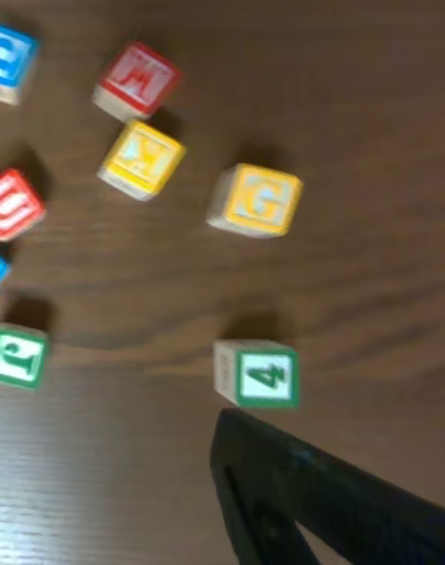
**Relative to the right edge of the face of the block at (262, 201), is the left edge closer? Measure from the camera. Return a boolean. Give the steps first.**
Normal (right, down, forward): (0.29, 0.06, -0.96)
Result: True

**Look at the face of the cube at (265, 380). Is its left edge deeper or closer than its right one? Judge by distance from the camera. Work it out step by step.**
Normal (right, down, forward): (0.31, 0.01, -0.95)
Result: Closer.

